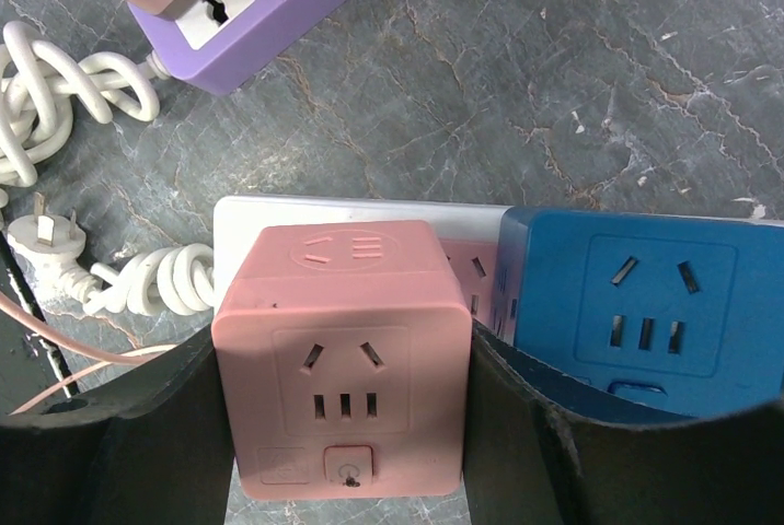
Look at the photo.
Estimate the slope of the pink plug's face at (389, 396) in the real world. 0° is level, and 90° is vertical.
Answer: 18°
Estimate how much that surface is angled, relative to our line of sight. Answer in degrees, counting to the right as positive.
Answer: 5
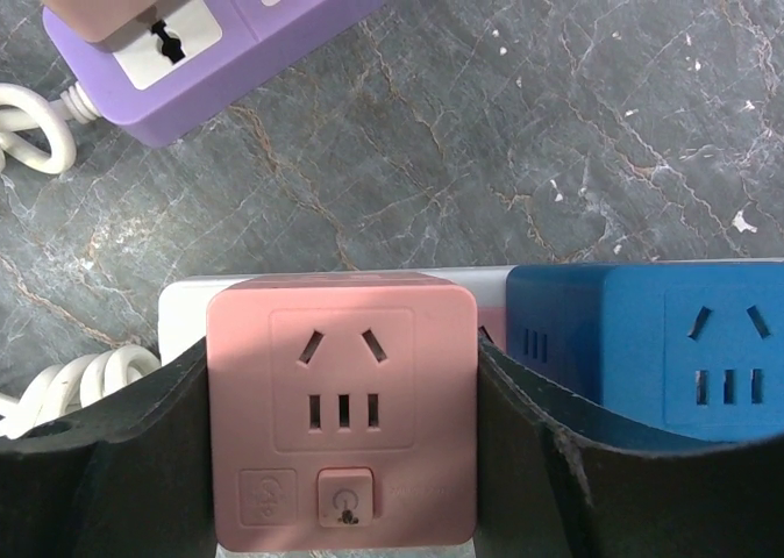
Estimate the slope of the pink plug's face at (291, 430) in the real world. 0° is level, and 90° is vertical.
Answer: 3°
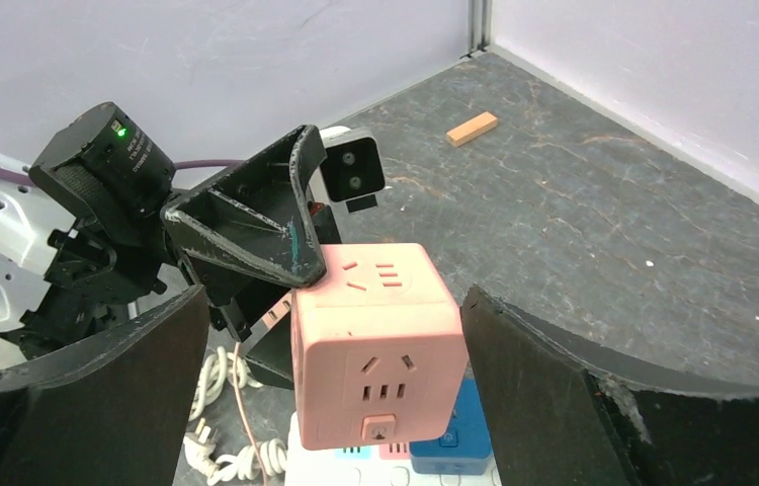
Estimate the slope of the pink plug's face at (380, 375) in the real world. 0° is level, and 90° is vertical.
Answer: 71°
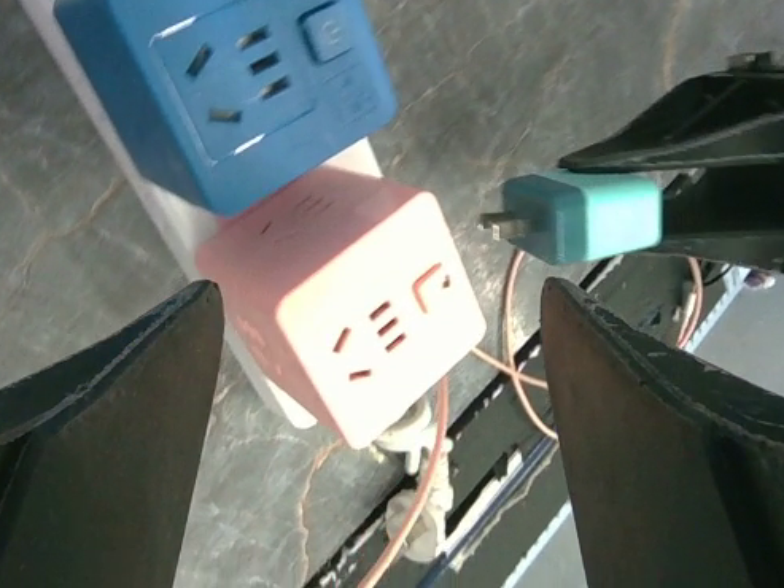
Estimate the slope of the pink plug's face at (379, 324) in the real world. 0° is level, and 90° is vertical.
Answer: 2°
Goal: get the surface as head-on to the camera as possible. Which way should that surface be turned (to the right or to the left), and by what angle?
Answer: Turn it 37° left
